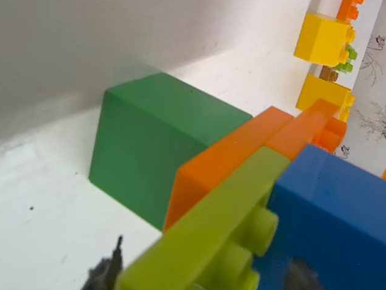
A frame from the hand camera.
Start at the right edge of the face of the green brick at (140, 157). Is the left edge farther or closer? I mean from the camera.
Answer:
farther
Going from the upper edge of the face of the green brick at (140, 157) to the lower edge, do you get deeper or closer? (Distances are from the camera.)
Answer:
deeper
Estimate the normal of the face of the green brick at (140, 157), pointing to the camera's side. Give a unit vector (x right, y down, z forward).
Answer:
(-0.38, 0.38, -0.84)
